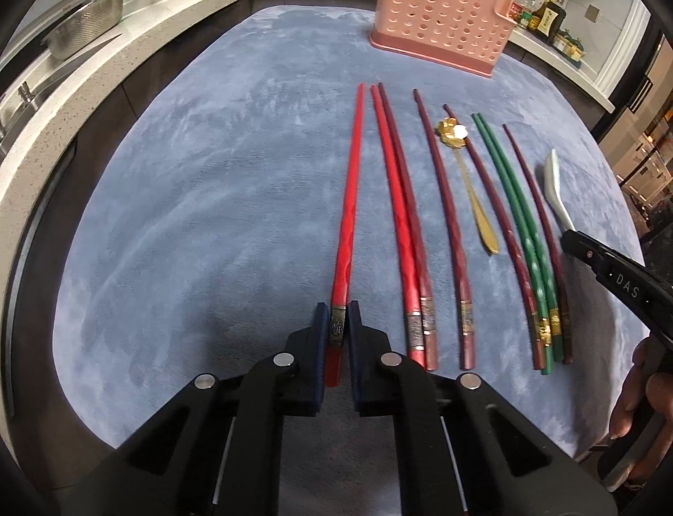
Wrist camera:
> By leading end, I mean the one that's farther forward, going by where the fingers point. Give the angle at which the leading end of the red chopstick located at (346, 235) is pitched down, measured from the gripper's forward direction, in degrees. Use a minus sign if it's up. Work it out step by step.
Ends: upper (361, 83); lower (329, 386)
Axis, lower to upper (right, down, forward): [0.11, -0.92, 0.36]
Fingers: [-0.01, -0.32, 0.95]
Result: -50
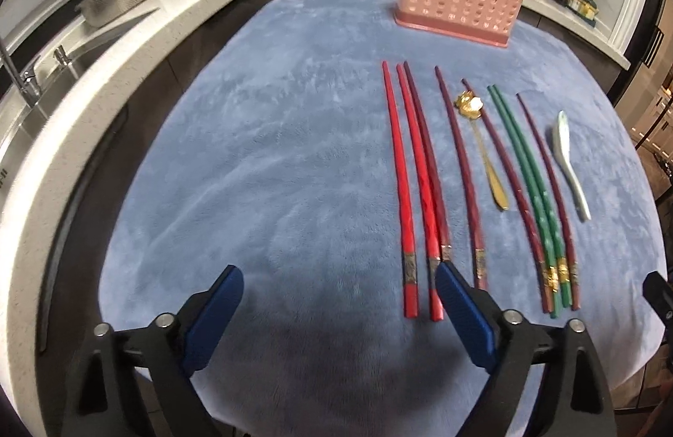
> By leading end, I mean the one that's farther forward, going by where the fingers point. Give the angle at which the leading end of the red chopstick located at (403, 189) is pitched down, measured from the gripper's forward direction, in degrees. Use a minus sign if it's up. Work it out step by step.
Ends: upper (383, 61); lower (411, 318)
Axis, lower to upper (right, down, forward): [0.03, -0.92, 0.40]
Fingers: [-0.01, -0.36, 0.93]
Result: -45
